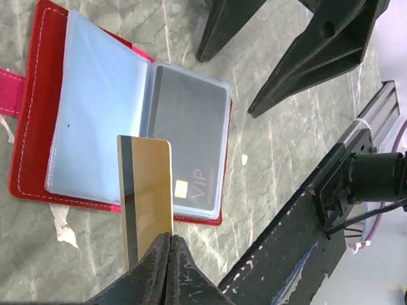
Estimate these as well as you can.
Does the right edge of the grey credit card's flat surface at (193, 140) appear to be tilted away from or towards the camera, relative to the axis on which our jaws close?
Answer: away
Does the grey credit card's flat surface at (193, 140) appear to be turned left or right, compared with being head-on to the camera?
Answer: right
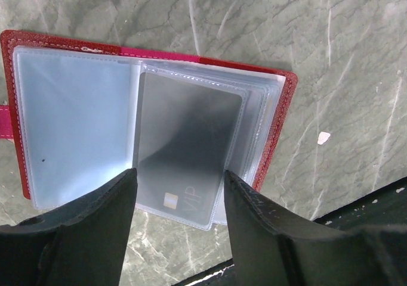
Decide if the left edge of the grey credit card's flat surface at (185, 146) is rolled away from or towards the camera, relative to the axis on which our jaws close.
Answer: away
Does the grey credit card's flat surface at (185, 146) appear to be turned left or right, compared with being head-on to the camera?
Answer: left
